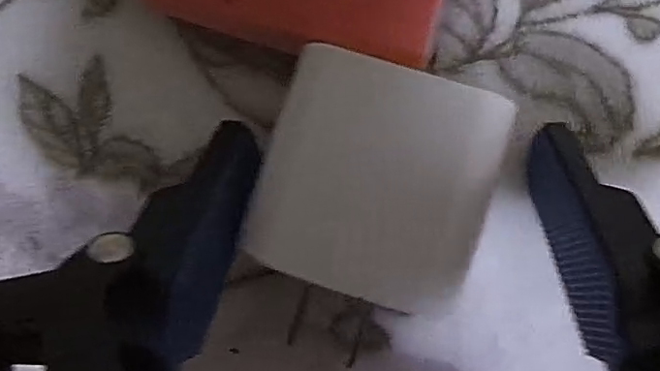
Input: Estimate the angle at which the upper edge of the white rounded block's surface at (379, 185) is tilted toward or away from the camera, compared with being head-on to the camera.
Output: Toward by 5°
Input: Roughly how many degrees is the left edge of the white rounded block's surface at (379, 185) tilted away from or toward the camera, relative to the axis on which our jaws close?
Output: 0°
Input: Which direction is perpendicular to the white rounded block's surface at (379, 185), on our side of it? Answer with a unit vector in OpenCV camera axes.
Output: [-0.10, 0.09, -0.99]
